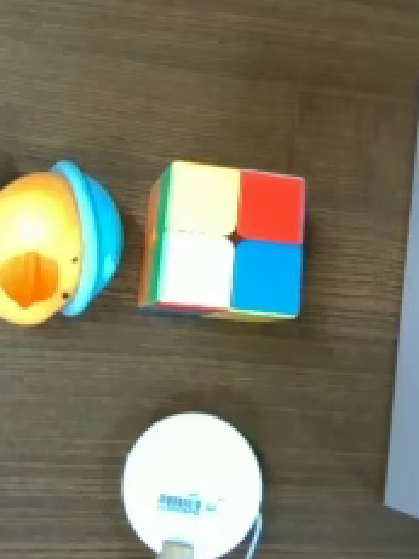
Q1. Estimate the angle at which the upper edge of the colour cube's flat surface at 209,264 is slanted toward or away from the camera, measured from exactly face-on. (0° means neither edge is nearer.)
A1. Away by 6°

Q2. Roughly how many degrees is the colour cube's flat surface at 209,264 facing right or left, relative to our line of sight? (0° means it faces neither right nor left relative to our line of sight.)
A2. Right by 12°

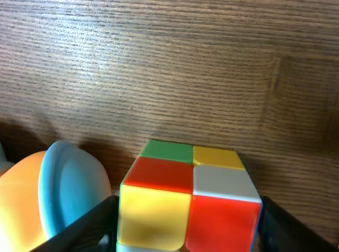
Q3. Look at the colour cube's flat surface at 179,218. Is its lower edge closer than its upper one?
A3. No

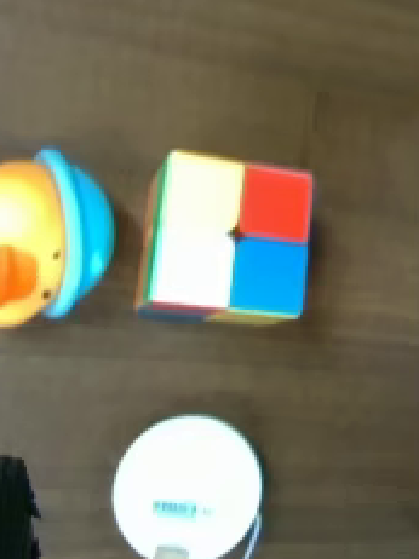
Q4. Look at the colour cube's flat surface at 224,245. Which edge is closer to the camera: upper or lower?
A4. Lower

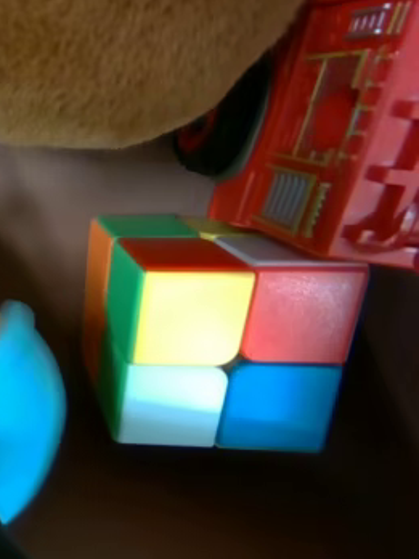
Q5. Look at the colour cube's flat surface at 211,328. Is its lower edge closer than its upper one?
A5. No

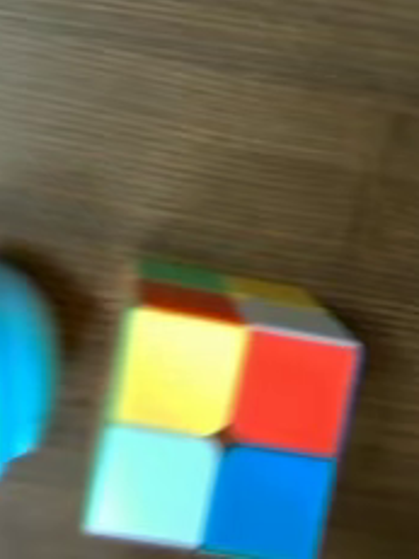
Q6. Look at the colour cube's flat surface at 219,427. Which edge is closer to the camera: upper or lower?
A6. Upper

